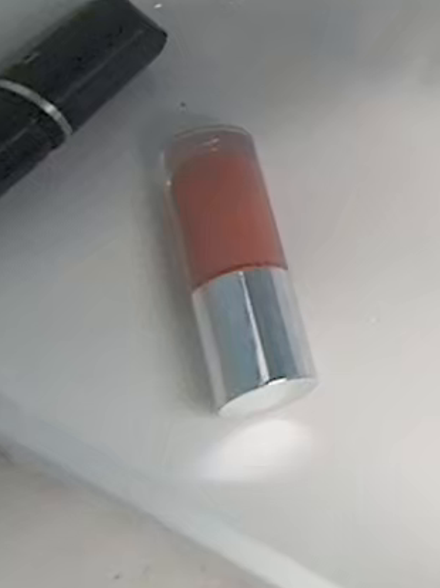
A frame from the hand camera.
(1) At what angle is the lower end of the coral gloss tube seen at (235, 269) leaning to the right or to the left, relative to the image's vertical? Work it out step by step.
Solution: Ends: lower (269, 409); upper (201, 128)
Result: Right by 14°.
